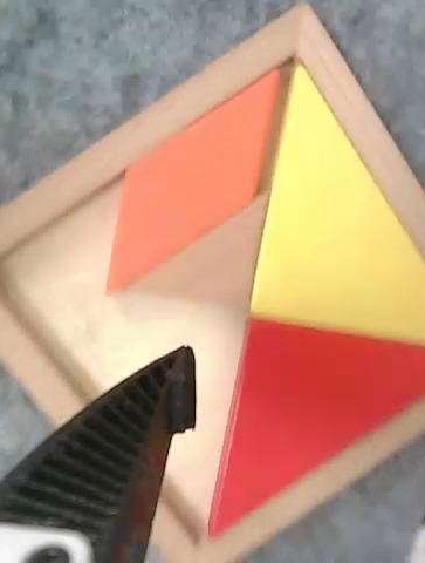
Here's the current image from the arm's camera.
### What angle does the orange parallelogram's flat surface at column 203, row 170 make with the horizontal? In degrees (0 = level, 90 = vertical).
1°

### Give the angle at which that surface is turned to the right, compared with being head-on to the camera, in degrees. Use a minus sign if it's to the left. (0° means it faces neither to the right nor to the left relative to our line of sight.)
0

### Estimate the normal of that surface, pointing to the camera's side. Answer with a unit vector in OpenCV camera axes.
x=0.03, y=0.16, z=-0.99

